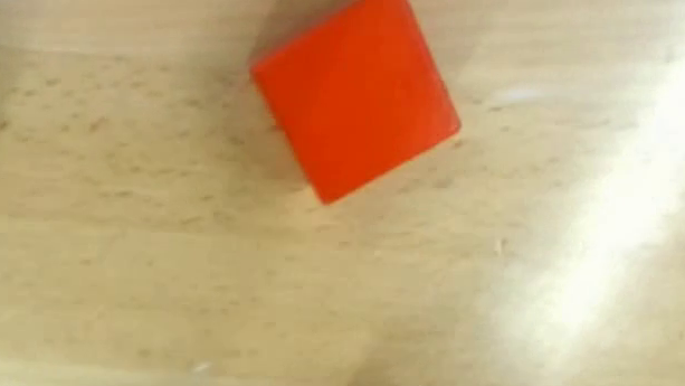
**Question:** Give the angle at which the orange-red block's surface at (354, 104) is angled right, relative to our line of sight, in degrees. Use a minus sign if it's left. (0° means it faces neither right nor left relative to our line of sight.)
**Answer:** 7

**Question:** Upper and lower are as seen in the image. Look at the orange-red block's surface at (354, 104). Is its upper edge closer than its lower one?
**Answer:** Yes.

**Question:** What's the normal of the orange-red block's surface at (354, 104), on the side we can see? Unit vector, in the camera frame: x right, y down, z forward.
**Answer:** x=0.11, y=0.25, z=-0.96

